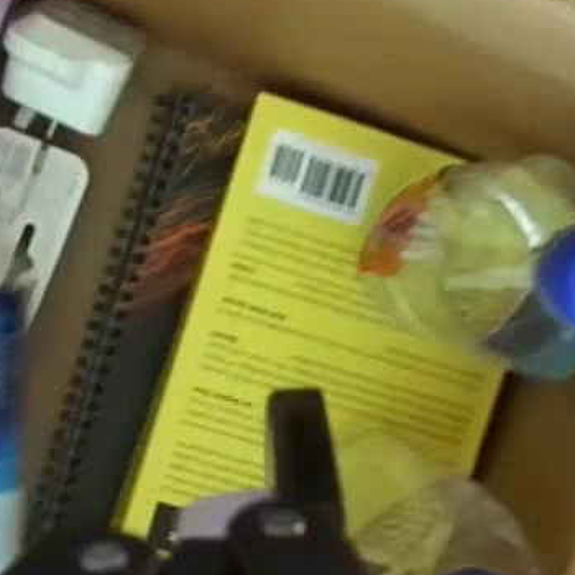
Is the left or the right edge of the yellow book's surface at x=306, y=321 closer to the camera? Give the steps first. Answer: Normal (right, down, forward): x=0.15, y=0.06, z=-0.99
Result: The left edge
